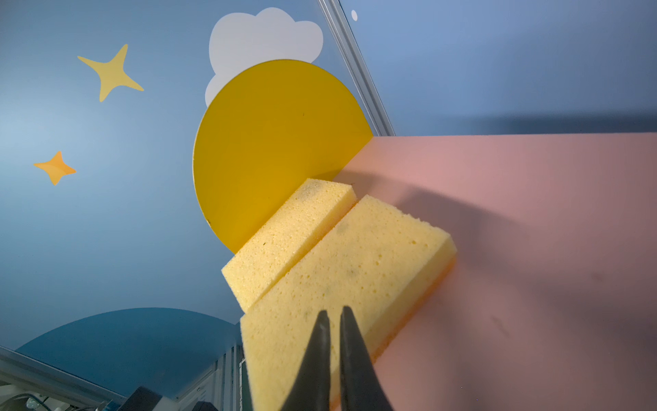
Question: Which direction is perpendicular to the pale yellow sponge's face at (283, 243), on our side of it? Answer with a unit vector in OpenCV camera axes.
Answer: (-0.52, -0.67, -0.53)

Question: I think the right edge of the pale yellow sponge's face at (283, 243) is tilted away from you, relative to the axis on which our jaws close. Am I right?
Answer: no

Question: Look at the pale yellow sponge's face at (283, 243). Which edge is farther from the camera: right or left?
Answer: left

